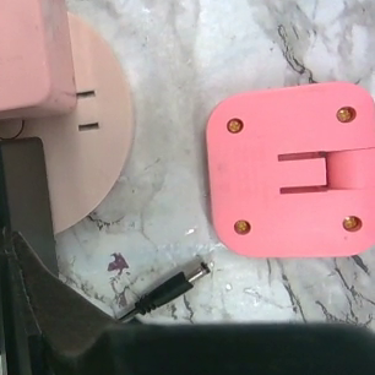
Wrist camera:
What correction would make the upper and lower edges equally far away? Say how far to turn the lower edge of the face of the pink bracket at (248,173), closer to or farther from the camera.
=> turn it closer to the camera by 5 degrees
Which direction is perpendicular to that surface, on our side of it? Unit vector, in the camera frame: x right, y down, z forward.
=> x=0.01, y=0.12, z=-0.99
